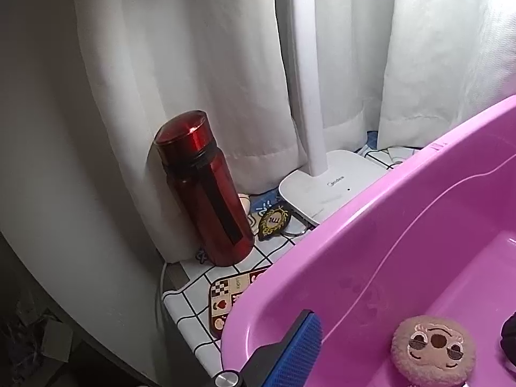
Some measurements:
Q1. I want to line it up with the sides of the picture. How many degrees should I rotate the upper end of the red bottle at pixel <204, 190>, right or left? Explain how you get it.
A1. Ends: upper <177, 115>; lower <239, 261>
Result: Turn it 23° right.

